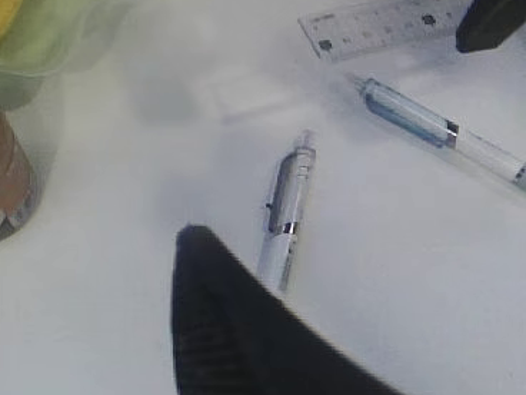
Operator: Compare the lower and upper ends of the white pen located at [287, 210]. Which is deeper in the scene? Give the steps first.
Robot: Ends: lower [266, 292]; upper [307, 130]
Axis, upper to lower (right, down, forward): (-0.25, 0.89, -0.39)
Result: Upper
